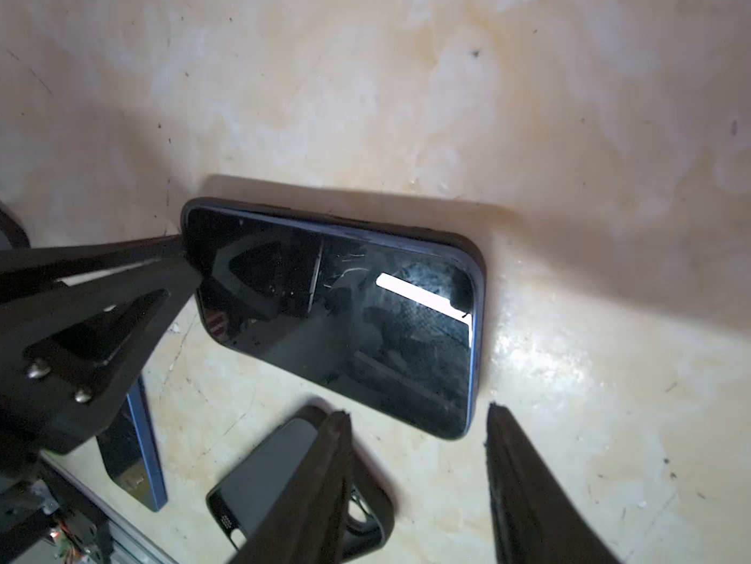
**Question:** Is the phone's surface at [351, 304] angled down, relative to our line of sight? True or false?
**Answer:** True

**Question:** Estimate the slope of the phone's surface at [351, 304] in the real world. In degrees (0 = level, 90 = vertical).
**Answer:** 1°

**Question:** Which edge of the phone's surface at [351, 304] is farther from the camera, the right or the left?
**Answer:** The left edge

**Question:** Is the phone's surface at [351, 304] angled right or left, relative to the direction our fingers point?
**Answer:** Left

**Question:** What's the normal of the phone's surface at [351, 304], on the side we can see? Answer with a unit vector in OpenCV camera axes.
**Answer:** [-0.49, 0.40, -0.78]

